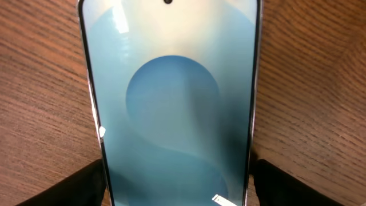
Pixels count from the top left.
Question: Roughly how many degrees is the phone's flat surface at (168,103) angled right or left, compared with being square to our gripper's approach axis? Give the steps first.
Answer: Normal (right, down, forward): x=0.02, y=0.24, z=-0.97
Fingers: x=0.00, y=-0.44, z=0.90
Result: 1° right.

